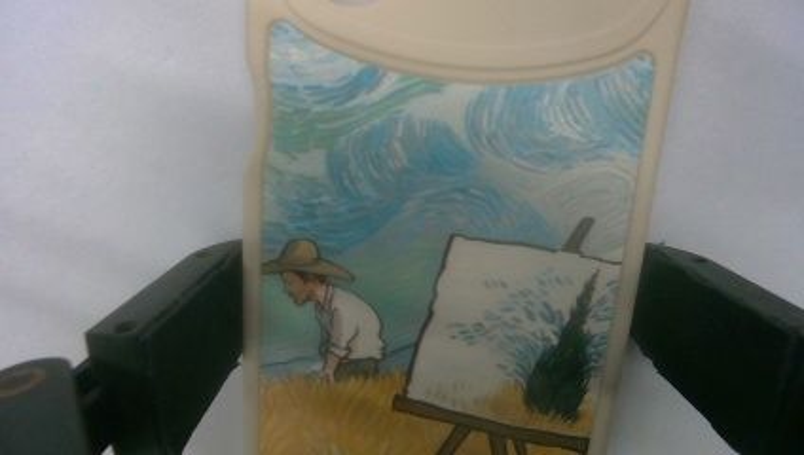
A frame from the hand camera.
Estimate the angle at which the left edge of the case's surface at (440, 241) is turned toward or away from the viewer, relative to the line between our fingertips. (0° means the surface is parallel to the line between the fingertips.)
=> 0°
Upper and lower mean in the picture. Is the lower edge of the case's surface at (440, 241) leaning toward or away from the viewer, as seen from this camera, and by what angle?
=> 10° away
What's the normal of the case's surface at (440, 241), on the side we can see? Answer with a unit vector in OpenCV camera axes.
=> [0.01, 0.13, -0.99]
